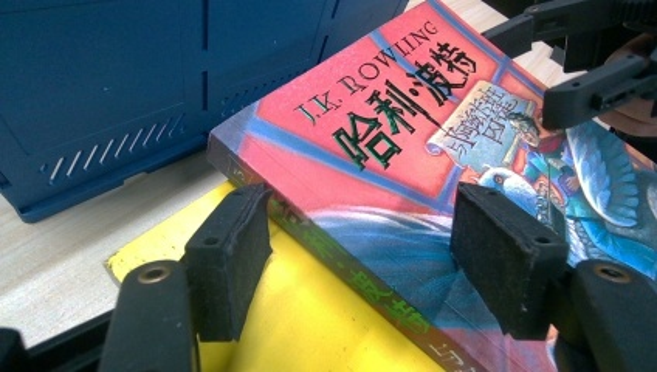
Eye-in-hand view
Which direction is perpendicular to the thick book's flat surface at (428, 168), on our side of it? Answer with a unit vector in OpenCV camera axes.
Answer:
x=0.25, y=-0.46, z=-0.85
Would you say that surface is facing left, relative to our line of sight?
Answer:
No
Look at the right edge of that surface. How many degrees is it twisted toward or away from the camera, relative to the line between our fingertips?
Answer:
15 degrees away from the camera
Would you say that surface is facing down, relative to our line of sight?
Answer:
No
